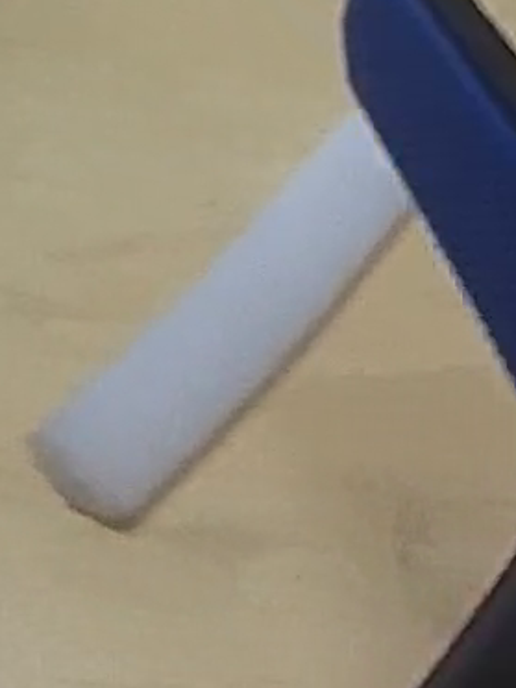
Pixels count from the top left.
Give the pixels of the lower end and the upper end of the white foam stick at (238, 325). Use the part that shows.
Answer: (65, 500) and (394, 135)
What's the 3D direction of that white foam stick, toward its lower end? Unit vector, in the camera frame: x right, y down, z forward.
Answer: x=-0.55, y=0.68, z=-0.50
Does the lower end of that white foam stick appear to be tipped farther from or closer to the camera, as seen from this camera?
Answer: closer to the camera
